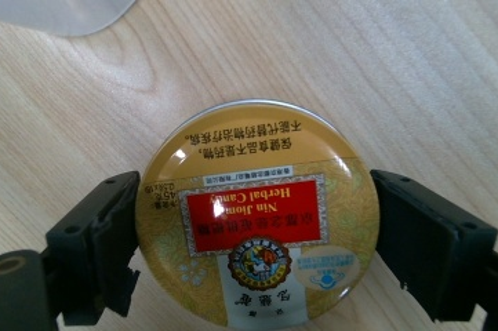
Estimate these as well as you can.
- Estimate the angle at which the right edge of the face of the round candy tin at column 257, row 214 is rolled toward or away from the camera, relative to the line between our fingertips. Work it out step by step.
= Normal (right, down, forward): [-0.01, 0.20, -0.98]
Line between the fingertips: [1.00, 0.01, 0.07]
Result: 5° toward
